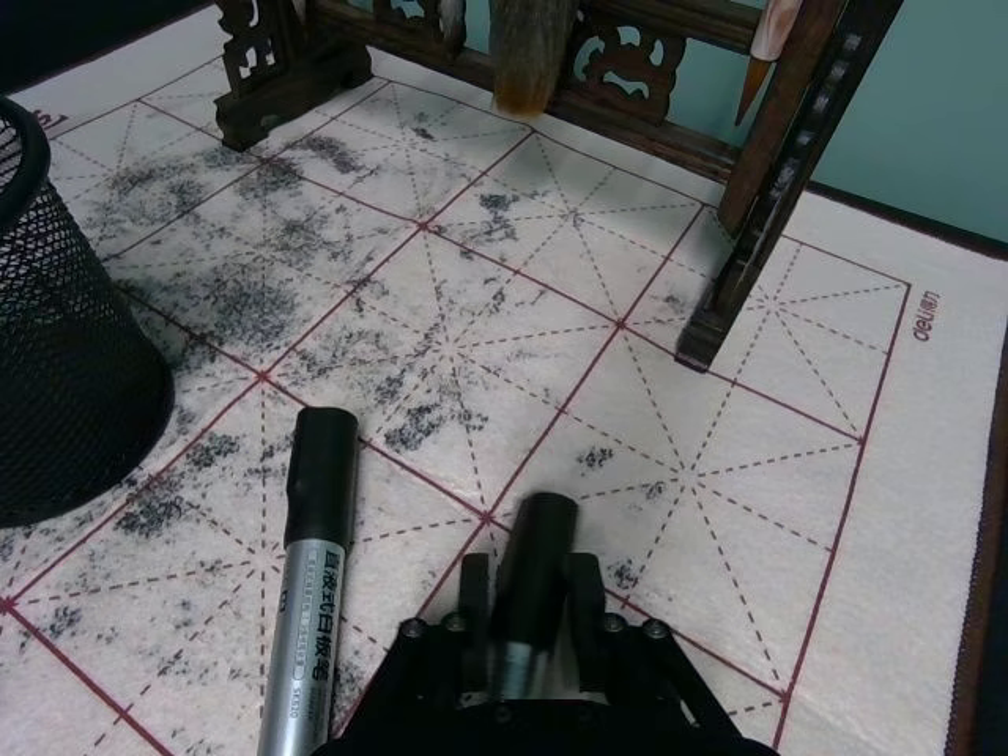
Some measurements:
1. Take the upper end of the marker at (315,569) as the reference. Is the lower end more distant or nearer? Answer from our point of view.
Nearer
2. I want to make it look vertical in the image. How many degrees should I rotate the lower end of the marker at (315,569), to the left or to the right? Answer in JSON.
{"turn": "right", "degrees": 5}
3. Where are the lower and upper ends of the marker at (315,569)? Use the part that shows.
(297,755) and (330,408)
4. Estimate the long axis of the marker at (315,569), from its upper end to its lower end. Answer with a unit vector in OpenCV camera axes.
(0.07, 0.83, -0.56)
